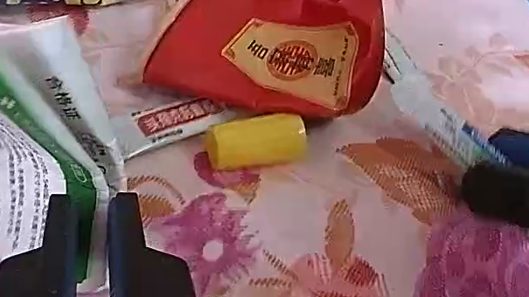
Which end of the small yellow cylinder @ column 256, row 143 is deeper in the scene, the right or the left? The right end
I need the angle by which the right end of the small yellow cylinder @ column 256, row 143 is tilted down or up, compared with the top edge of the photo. Up by 6 degrees
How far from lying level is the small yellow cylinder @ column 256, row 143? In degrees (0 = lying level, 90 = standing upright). 3 degrees
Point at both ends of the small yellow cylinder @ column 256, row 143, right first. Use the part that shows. column 306, row 137 and column 205, row 148
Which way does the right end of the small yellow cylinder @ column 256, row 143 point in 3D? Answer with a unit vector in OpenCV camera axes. [0.93, -0.09, 0.35]
